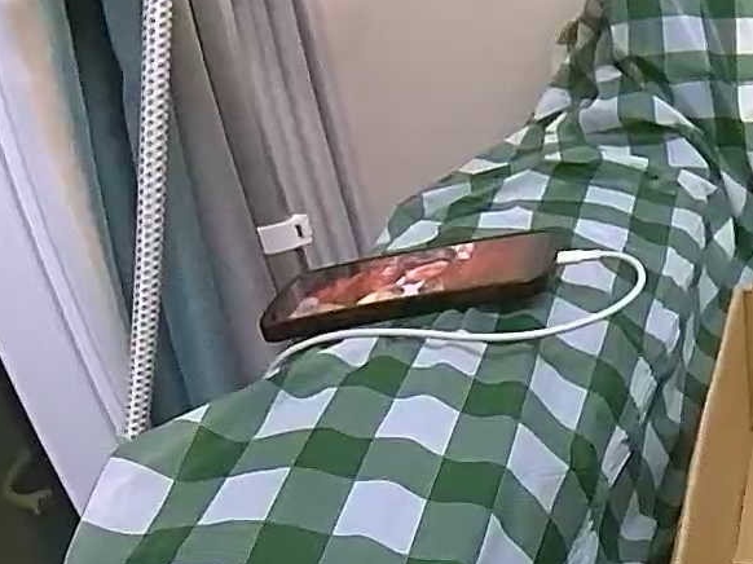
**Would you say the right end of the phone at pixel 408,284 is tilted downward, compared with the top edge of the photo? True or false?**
false

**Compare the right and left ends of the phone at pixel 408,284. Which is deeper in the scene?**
left

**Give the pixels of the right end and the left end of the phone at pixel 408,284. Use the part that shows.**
559,258 and 258,317

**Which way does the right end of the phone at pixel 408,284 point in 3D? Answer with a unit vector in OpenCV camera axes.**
(0.95, -0.17, -0.25)

